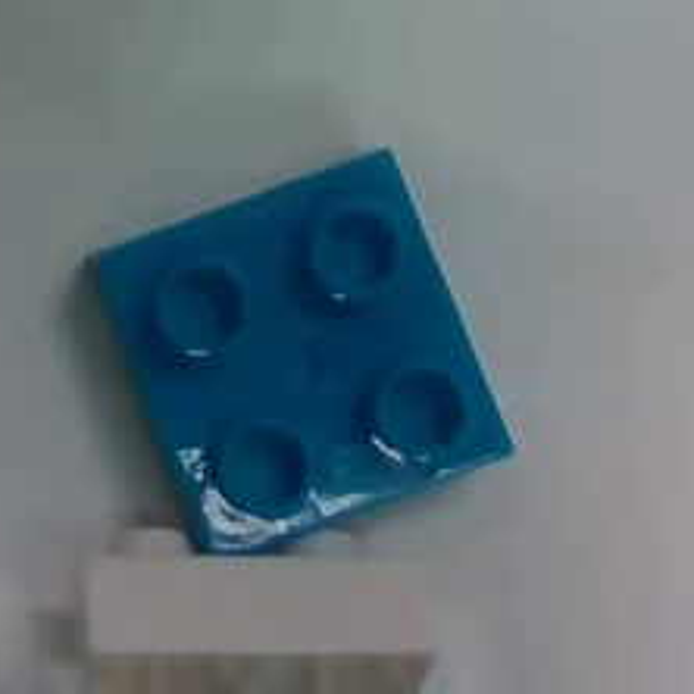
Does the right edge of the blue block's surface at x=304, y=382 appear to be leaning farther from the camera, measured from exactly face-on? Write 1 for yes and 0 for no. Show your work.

Normal (right, down, forward): x=0.19, y=0.01, z=-0.98
Result: 1

